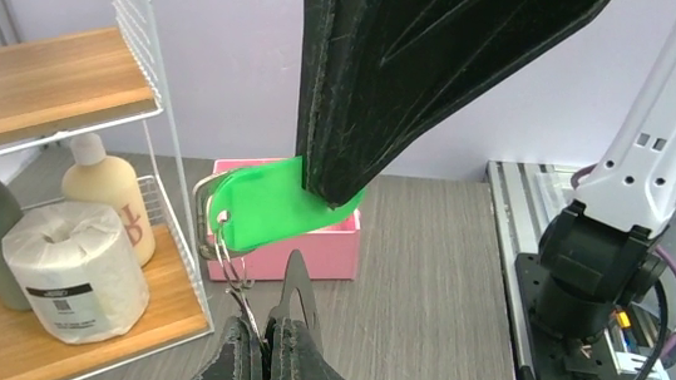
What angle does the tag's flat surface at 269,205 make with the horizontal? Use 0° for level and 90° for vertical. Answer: 81°
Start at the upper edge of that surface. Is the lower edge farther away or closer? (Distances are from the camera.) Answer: farther away
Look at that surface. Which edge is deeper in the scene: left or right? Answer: the right edge
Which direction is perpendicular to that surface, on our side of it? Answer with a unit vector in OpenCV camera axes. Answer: [0.60, 0.34, -0.72]
